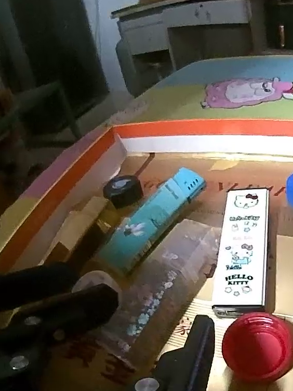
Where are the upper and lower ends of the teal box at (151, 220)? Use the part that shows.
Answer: (196, 172) and (109, 270)
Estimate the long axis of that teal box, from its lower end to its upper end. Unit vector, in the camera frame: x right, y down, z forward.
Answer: x=0.66, y=-0.67, z=0.35
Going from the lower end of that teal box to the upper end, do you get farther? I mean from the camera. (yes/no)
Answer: yes
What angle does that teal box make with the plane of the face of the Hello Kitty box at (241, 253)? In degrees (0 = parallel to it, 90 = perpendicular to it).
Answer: 1°
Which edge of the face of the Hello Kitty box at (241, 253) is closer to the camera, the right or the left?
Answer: right
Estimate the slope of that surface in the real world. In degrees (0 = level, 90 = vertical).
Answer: 5°
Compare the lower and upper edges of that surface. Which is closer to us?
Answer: lower
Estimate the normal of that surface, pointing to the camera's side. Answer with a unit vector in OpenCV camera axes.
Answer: x=-0.39, y=-0.71, z=-0.58
